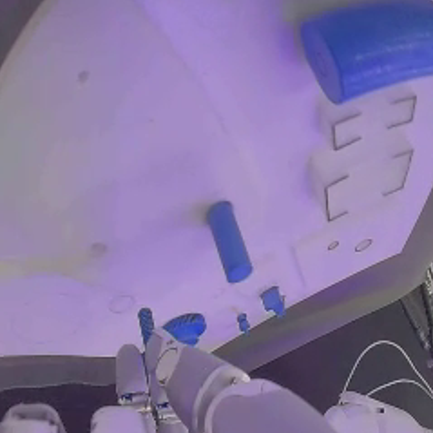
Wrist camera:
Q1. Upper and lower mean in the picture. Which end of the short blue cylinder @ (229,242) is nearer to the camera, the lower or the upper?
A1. The lower end.

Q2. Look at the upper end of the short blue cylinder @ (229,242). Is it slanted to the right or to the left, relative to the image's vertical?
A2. To the left.

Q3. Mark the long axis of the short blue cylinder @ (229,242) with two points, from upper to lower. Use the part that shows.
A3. (216,203) and (241,280)

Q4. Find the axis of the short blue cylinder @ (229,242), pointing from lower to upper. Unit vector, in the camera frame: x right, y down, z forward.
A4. (-0.27, -0.69, 0.67)

